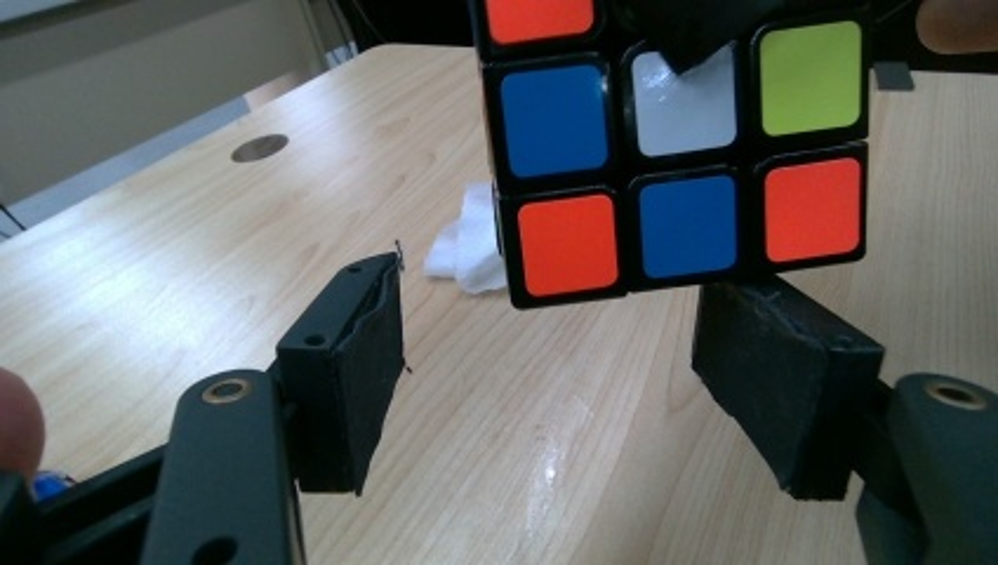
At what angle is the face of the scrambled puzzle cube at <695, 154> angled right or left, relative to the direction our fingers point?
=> 0 degrees.
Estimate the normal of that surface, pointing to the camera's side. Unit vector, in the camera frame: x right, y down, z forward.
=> [0.01, 0.29, -0.96]
